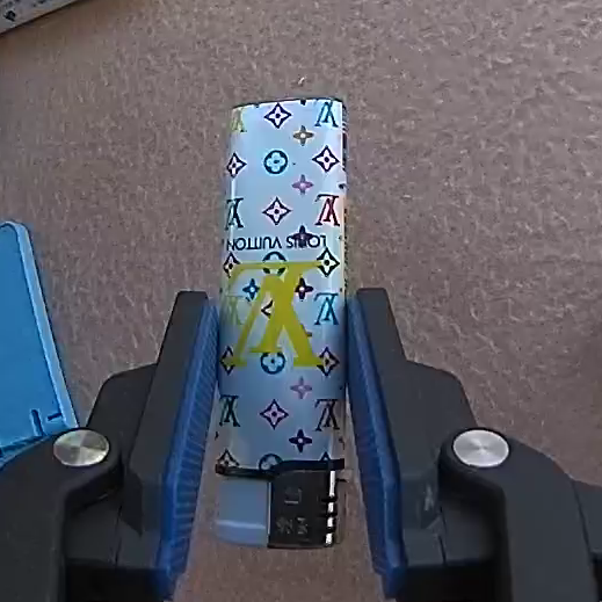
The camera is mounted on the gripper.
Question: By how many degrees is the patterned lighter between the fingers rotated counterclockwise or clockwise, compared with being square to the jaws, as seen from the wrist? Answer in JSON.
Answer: {"direction": "CCW", "degrees": 2}

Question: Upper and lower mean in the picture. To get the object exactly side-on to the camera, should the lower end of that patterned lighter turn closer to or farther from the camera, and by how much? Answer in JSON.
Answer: {"turn": "farther", "degrees": 6}

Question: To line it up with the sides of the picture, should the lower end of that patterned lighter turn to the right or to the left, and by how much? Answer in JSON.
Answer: {"turn": "left", "degrees": 1}

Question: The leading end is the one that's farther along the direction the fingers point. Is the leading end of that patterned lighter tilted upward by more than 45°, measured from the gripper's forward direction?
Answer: yep

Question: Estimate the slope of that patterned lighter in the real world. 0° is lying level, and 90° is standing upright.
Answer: 2°

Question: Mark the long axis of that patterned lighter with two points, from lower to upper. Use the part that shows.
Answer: 286,547 and 275,97

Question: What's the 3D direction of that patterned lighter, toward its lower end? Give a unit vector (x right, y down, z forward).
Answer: x=0.03, y=0.99, z=-0.12

